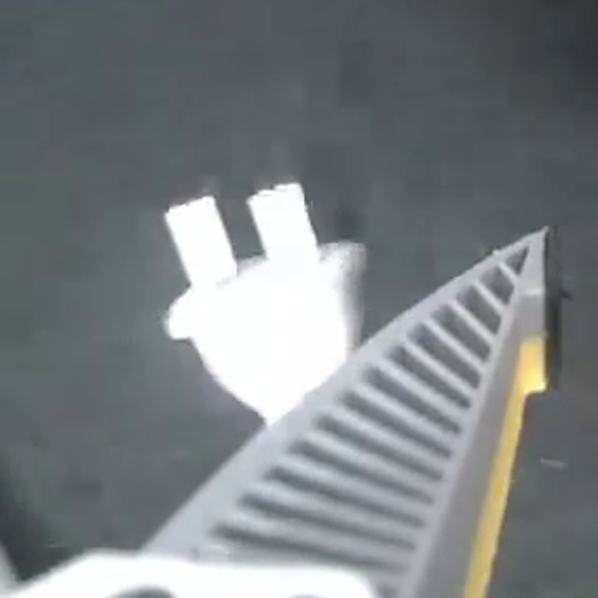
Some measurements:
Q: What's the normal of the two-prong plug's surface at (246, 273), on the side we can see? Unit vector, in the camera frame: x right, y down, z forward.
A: (-0.42, 0.29, -0.86)
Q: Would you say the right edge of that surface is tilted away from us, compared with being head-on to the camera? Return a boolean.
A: False
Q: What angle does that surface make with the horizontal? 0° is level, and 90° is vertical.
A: 5 degrees.
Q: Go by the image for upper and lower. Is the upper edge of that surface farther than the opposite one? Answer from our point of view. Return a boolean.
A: False
